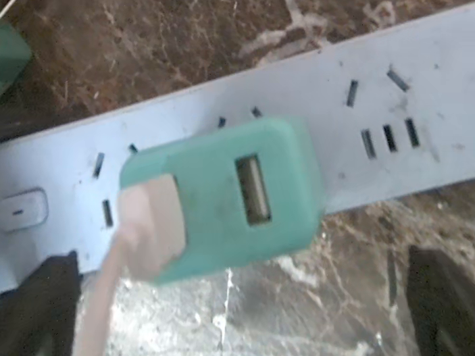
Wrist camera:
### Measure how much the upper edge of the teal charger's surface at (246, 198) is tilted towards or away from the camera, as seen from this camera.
towards by 10°

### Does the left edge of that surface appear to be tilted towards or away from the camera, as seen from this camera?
away

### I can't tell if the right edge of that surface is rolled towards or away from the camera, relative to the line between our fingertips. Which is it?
towards

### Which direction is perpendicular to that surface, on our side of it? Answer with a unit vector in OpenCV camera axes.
(-0.17, 0.13, -0.98)

